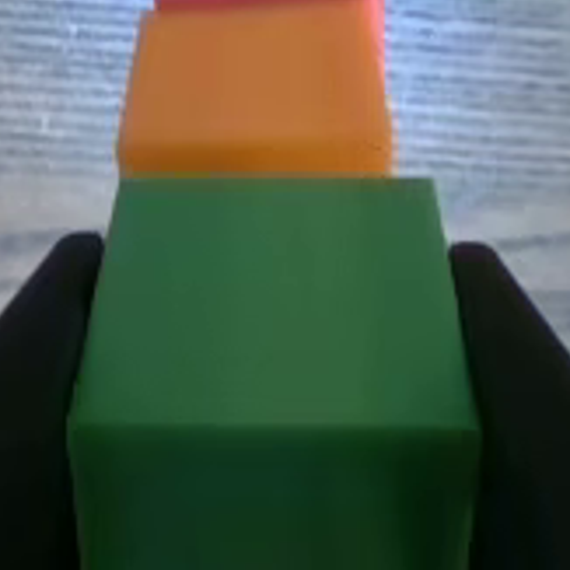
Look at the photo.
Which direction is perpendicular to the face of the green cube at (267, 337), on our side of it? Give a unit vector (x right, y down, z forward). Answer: x=-0.01, y=-0.72, z=-0.69
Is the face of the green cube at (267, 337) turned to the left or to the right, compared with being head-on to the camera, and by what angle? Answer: left by 2 degrees
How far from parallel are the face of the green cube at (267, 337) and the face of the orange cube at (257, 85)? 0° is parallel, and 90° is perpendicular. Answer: 3 degrees
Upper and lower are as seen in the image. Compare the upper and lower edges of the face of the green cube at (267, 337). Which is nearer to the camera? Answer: lower
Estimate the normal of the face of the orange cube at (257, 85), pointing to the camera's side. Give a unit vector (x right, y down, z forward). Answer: x=-0.04, y=-0.69, z=-0.72
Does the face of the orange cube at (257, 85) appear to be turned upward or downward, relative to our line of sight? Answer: up
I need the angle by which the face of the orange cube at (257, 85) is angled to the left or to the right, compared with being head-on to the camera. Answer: left by 5 degrees
